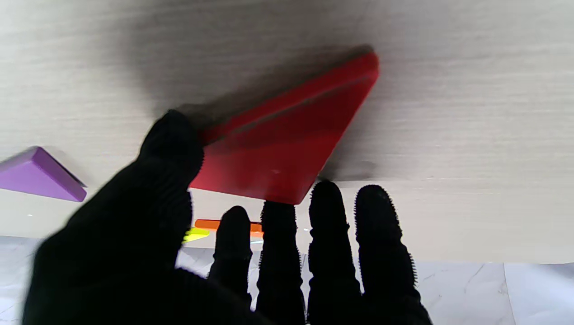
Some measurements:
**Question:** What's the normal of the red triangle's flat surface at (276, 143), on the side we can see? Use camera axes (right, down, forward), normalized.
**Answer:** [-0.04, 0.82, -0.56]

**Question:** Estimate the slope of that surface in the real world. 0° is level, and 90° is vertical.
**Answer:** 7°

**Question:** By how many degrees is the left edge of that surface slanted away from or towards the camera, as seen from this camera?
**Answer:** away from the camera by 6°

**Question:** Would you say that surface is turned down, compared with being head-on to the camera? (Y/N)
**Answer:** Y

